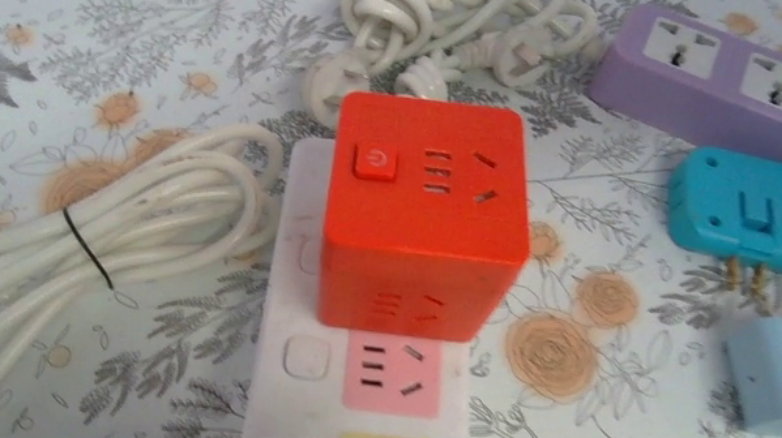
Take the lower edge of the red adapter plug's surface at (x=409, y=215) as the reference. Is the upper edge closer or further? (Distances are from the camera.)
further
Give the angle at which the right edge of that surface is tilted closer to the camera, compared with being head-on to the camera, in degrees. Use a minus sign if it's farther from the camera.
-11
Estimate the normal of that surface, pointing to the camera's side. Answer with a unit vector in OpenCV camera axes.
(0.14, -0.55, -0.83)
